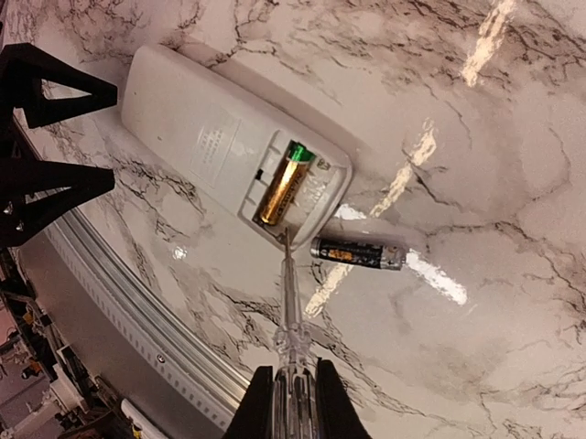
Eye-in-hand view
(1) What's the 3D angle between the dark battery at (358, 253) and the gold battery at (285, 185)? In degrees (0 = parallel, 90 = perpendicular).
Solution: 57 deg
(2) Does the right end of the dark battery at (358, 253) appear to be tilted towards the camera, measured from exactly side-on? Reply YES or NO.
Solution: YES
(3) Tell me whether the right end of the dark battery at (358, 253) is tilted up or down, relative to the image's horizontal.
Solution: down
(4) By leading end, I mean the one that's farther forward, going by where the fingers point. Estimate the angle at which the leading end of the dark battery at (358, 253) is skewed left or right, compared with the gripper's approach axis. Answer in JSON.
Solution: {"direction": "left", "degrees": 61}
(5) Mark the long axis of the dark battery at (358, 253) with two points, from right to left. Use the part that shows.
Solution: (405, 260) and (311, 246)
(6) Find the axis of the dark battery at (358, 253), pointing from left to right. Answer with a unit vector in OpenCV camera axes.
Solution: (0.88, 0.10, -0.46)
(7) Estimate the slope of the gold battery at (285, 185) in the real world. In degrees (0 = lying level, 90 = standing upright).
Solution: 2 deg
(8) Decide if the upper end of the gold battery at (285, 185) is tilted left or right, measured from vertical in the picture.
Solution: right
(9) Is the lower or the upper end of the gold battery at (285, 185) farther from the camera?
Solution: lower
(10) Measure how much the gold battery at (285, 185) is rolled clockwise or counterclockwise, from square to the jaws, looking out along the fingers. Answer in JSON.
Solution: {"direction": "clockwise", "degrees": 24}
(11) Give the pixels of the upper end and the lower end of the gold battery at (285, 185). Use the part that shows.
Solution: (305, 146) and (265, 223)
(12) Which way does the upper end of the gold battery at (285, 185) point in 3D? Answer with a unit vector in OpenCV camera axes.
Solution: (0.41, -0.72, -0.56)
